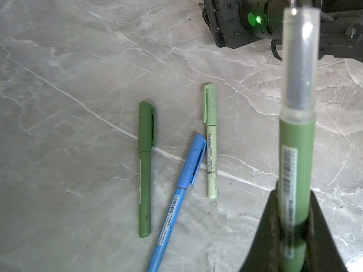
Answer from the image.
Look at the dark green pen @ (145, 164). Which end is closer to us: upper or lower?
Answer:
Lower
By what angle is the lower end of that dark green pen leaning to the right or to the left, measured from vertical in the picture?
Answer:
2 deg left
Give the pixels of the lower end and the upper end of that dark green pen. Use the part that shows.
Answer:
(143, 237) and (147, 101)
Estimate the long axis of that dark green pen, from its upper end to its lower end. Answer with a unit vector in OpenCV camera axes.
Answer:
(0.07, 0.97, -0.23)
